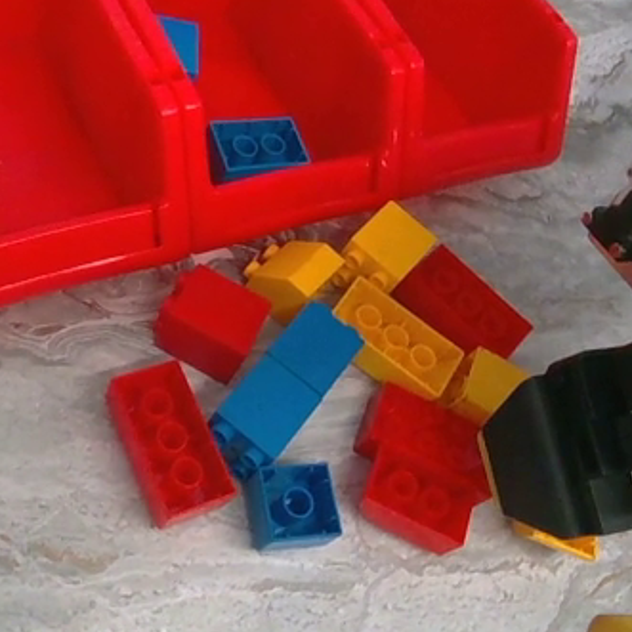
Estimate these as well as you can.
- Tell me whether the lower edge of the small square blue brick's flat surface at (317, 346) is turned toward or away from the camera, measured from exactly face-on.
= toward
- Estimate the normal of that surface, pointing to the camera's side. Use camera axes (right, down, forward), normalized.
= [0.38, -0.49, -0.78]
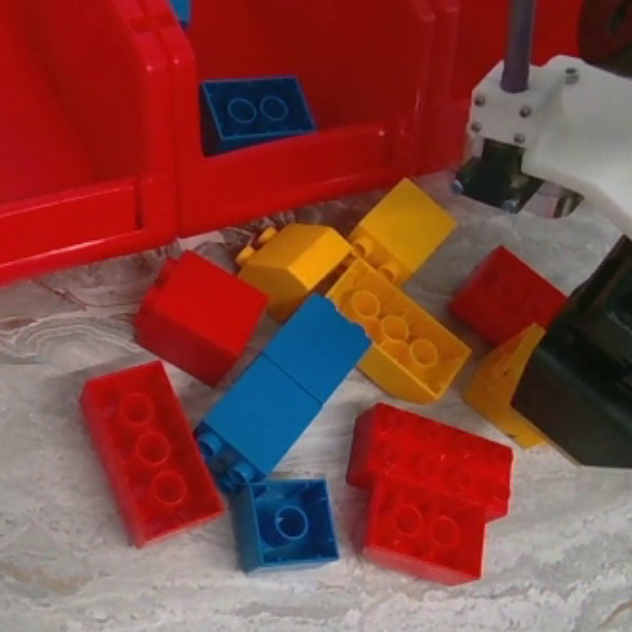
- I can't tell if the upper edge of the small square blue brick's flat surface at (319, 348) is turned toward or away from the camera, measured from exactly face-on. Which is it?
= away
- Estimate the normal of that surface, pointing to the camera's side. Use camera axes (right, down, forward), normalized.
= [0.42, -0.46, -0.79]
